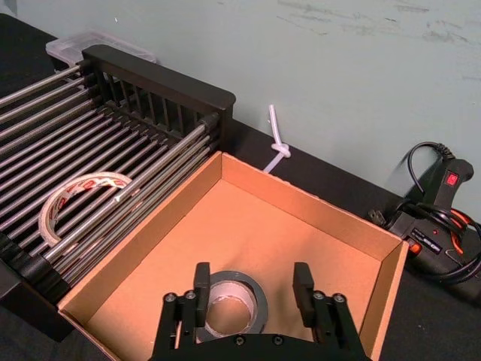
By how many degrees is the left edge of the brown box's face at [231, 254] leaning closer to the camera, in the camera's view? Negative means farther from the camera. 1
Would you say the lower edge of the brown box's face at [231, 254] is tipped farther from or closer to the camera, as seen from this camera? Closer
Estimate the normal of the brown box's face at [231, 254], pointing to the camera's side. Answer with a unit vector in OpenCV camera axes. (0.05, -0.68, -0.73)
